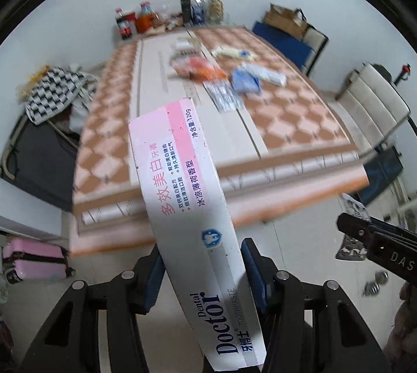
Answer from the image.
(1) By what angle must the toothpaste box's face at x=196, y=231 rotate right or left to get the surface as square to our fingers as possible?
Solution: Turn it right by 9 deg.
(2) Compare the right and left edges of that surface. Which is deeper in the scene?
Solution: Left.
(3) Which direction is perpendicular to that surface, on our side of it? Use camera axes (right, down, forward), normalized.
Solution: (-0.10, -0.05, -0.99)
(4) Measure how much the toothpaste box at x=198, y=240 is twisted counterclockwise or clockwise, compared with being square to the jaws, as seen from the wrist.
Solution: Counterclockwise by 18 deg.
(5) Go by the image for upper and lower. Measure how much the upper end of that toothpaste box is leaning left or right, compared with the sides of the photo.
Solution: Left by 17 deg.
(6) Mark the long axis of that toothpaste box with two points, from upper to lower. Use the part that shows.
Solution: x=160, y=104 and x=242, y=370
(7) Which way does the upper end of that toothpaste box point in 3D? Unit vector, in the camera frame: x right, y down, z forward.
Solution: (-0.28, -0.96, 0.08)
